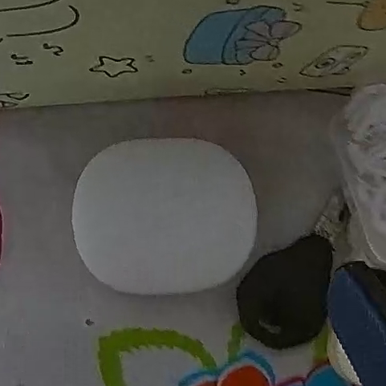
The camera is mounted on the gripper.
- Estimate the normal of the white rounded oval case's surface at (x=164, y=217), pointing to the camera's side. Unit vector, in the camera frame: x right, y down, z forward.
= [0.12, -0.14, -0.98]
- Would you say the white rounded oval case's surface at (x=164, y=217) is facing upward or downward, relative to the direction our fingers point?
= up
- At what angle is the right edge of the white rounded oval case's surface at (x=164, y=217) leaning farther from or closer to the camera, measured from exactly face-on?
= 3 degrees farther
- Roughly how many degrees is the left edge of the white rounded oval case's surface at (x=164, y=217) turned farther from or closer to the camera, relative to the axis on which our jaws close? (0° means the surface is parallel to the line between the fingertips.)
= 0 degrees
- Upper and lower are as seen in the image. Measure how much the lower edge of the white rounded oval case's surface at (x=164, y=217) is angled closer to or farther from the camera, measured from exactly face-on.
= 5 degrees closer
